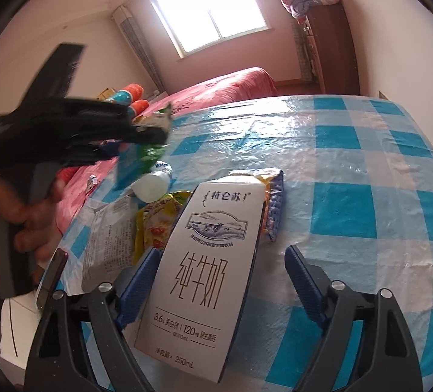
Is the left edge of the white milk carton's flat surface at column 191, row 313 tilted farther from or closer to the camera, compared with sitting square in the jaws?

farther from the camera

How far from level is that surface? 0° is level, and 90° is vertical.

12 degrees

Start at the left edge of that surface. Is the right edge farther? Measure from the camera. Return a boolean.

false

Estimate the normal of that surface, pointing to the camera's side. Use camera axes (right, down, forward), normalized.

(-0.29, -0.52, -0.80)

